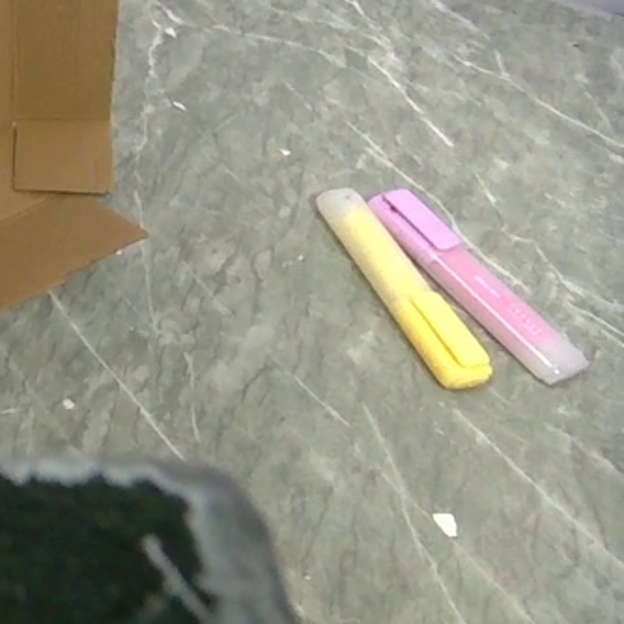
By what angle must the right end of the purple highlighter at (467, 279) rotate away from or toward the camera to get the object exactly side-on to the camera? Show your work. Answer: Ends: right (568, 377); left (379, 192)
Axis, left to right (right, down, forward): [0.57, 0.79, -0.22]
Result: Turn it away from the camera by 10°
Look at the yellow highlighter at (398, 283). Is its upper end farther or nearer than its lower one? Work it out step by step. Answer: Ends: upper (329, 190); lower (475, 386)
Axis, lower to upper (right, down, forward): [-0.43, -0.80, 0.41]
Result: Farther
